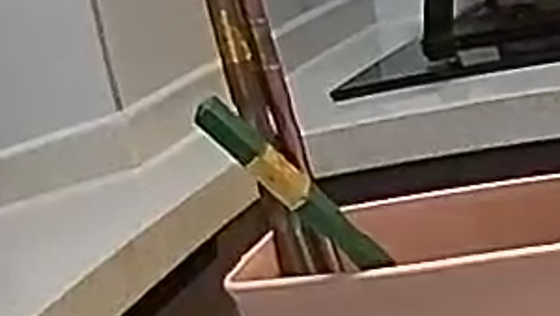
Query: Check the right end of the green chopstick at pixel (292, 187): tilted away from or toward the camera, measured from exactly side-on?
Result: Away from the camera
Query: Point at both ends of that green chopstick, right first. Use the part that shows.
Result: (385, 272) and (200, 103)
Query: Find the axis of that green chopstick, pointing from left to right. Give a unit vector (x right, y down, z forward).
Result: [0.71, 0.64, 0.30]
